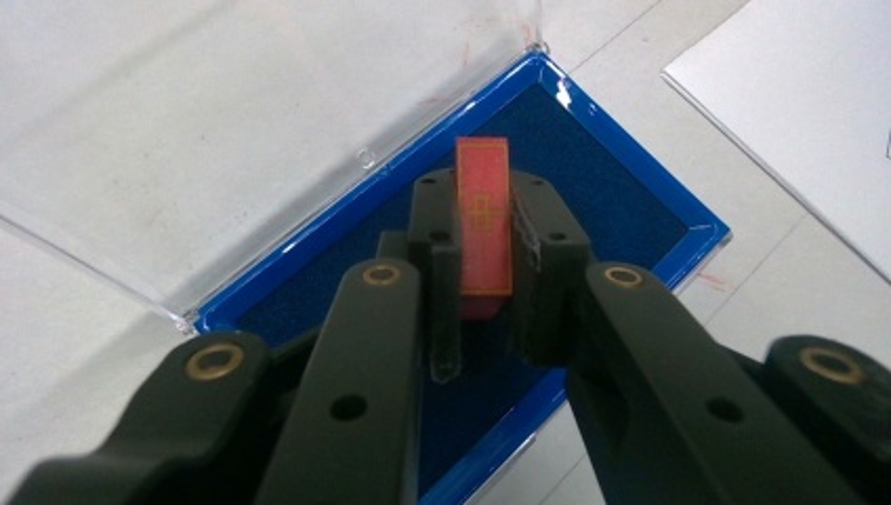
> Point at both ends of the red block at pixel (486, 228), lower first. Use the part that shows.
(491, 318) and (481, 136)
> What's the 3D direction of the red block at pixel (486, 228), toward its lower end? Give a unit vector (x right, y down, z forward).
(0.04, 0.99, -0.16)
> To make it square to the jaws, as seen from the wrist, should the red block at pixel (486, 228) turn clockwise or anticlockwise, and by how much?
Turn it clockwise by 3 deg
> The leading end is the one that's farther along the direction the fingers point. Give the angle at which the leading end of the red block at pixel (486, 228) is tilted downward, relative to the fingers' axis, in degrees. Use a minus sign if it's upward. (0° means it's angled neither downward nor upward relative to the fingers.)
-63
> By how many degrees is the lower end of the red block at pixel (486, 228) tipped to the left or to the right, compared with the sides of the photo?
Right by 3 deg
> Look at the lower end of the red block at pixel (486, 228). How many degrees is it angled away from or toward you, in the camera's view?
Toward by 12 deg
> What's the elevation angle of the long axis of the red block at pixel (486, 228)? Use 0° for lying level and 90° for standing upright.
5 deg
